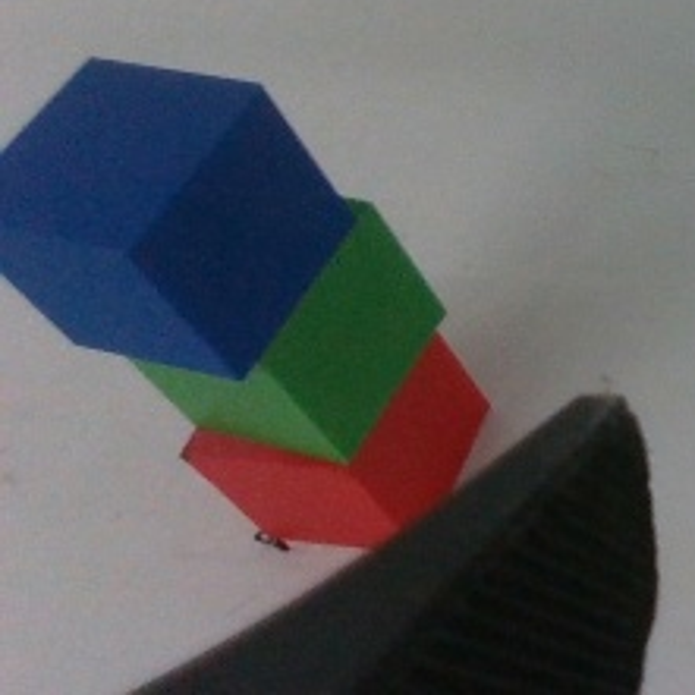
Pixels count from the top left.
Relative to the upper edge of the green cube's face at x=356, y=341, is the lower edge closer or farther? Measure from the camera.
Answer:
Farther.
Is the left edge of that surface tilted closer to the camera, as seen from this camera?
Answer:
Yep.
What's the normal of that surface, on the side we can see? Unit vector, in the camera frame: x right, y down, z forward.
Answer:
[0.75, 0.17, -0.64]
